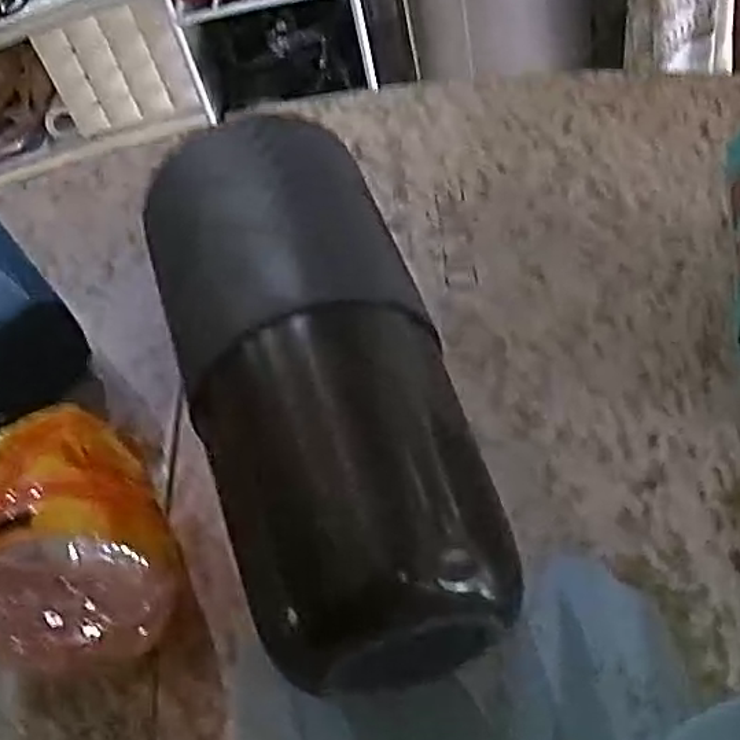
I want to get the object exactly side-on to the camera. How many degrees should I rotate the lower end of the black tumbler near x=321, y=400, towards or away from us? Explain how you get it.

Ends: lower x=407, y=685; upper x=234, y=118
Axis, upper to lower (right, down, forward): [0.27, 0.82, -0.51]
Result: Turn it away from us by 34°

